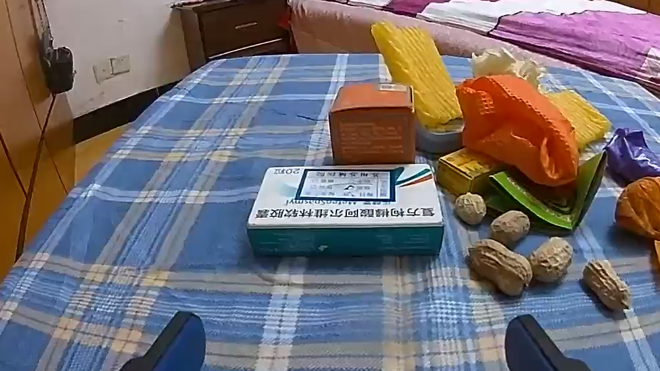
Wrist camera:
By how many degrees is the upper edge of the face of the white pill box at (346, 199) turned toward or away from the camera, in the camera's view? 52 deg away from the camera
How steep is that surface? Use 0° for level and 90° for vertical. 2 deg
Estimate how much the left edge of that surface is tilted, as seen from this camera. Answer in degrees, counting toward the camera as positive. -4
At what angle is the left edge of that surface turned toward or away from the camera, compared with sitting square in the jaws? 2 deg away from the camera
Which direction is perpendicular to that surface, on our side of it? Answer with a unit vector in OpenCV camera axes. [-0.07, -0.81, -0.58]
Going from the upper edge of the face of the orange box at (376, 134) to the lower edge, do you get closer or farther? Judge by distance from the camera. Farther
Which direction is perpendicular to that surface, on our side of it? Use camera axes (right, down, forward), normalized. [-0.16, 0.48, -0.86]
